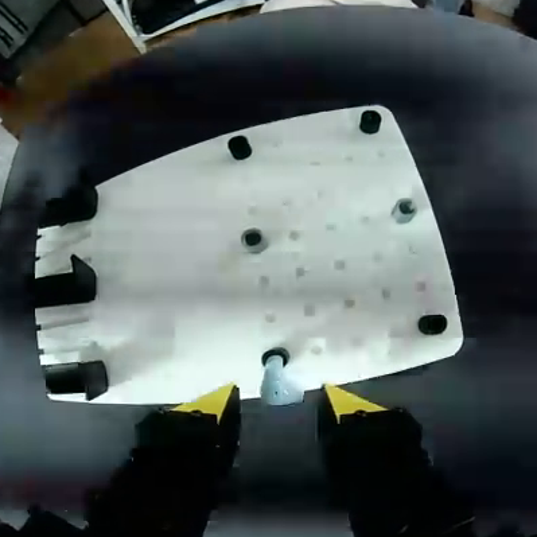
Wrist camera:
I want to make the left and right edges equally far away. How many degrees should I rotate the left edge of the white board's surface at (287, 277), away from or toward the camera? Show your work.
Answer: Normal (right, down, forward): [-0.19, -0.18, -0.96]
Result: Turn it 7 degrees toward the camera
